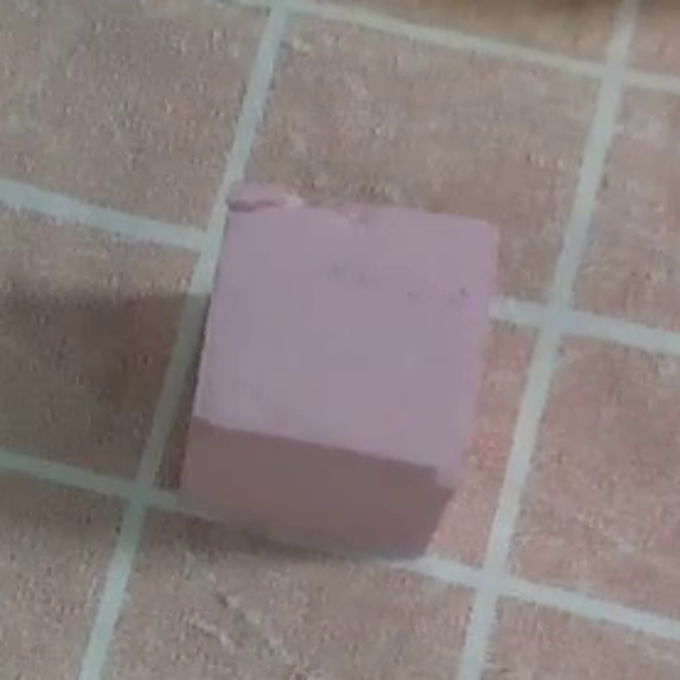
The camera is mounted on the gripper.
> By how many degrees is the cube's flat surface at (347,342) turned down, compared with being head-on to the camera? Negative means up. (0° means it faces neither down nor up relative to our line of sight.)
-25
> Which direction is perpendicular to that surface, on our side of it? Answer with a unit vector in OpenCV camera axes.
x=0.11, y=-0.42, z=-0.90
